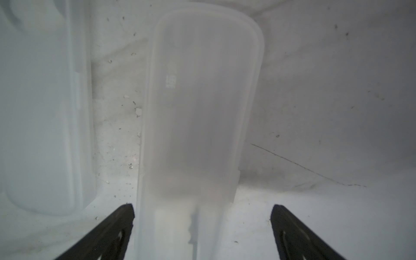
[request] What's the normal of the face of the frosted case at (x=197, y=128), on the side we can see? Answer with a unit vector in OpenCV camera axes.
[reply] (-0.03, 0.23, -0.97)
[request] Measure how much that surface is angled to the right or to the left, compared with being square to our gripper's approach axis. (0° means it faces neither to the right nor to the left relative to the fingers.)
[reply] 3° left.
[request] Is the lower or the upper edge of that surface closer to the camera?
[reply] Upper.
